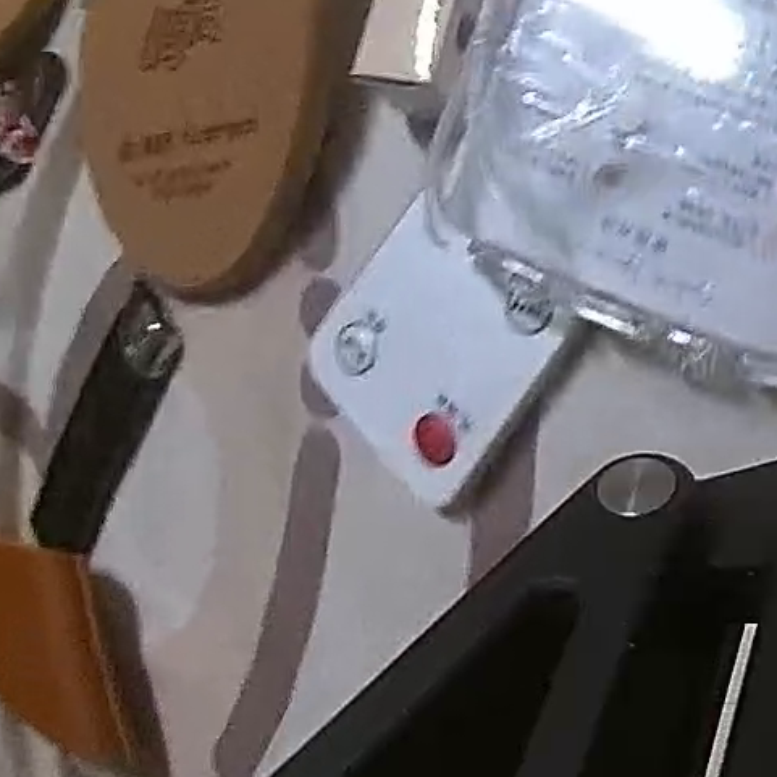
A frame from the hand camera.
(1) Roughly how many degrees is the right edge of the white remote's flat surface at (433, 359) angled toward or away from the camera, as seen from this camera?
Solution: Toward by 34°
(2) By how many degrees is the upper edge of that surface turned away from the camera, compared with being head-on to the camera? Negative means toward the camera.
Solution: 6
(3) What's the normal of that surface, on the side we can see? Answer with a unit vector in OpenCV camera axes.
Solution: [-0.60, -0.06, -0.80]
